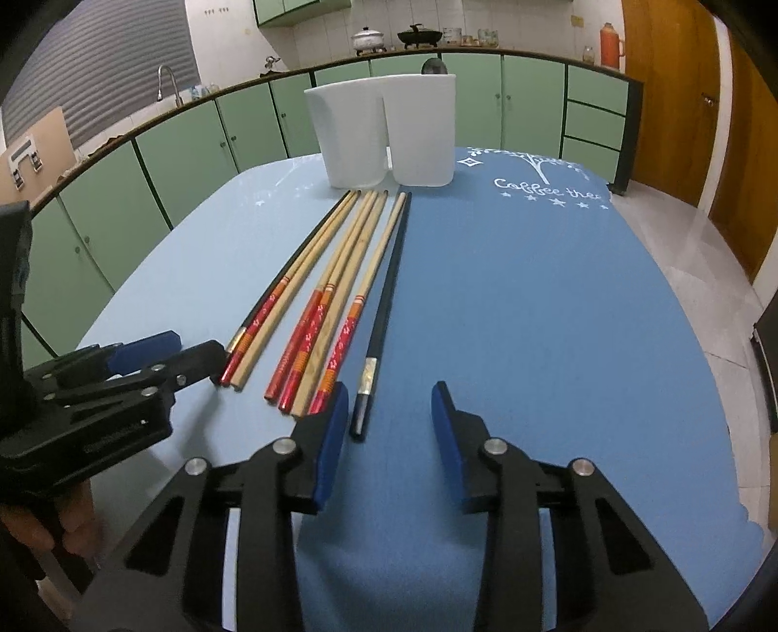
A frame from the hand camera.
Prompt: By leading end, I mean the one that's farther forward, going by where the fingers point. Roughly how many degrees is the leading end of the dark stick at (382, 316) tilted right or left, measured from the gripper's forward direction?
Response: right by 10°

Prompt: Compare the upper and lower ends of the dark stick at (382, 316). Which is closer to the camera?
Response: lower

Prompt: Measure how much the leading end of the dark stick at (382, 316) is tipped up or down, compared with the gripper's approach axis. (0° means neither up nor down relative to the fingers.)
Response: up by 33°

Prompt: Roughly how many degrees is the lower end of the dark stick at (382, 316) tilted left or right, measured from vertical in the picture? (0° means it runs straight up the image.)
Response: left by 12°

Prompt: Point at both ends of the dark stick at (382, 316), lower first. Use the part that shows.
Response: (355, 440) and (410, 192)

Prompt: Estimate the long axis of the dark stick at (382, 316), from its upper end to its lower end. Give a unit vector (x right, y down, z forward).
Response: (-0.15, 0.73, -0.67)

